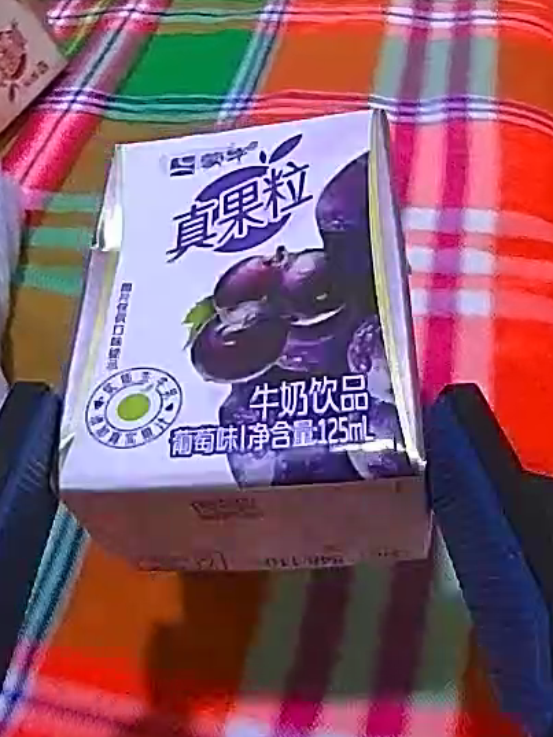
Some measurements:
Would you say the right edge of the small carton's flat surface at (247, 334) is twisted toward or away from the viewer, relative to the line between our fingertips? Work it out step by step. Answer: Normal (right, down, forward): [-0.20, -0.54, -0.82]
Line between the fingertips: [1.00, 0.00, 0.06]
Result: toward
